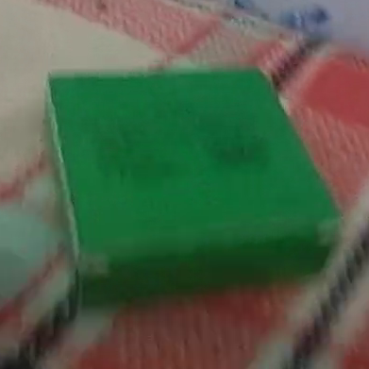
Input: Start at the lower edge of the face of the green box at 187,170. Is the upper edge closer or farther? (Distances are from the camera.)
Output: farther
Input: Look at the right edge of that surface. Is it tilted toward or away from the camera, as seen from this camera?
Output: away from the camera
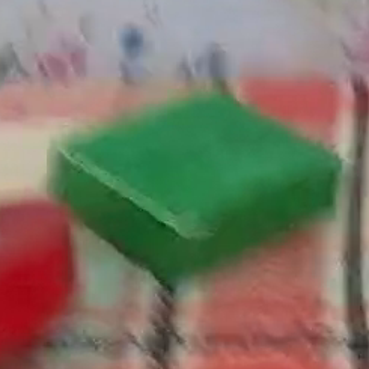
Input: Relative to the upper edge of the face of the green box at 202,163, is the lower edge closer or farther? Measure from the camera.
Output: closer
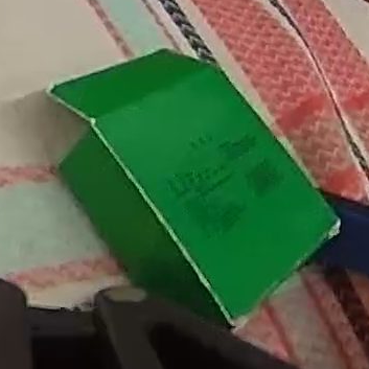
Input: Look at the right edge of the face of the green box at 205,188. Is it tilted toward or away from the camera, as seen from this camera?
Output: away from the camera
